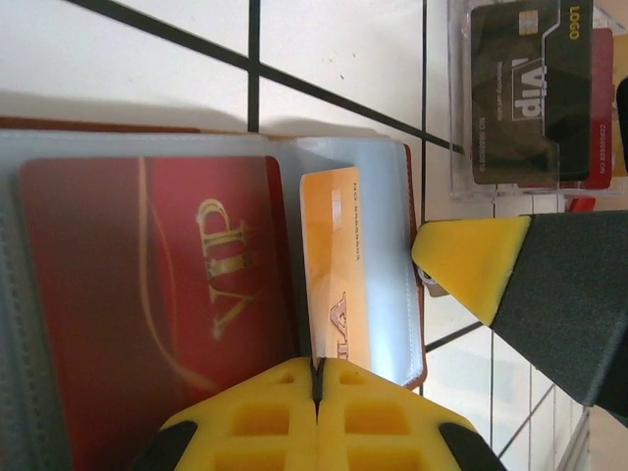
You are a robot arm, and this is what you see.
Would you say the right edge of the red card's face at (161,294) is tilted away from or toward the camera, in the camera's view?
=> away
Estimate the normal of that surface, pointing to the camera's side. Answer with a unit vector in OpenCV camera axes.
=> x=0.72, y=-0.03, z=-0.69
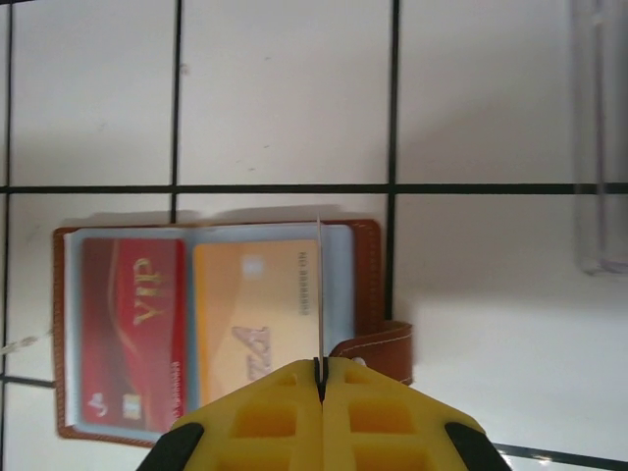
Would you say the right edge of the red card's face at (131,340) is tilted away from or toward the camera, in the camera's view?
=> toward
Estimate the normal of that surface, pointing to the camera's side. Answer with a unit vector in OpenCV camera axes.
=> x=-0.25, y=0.00, z=-0.97
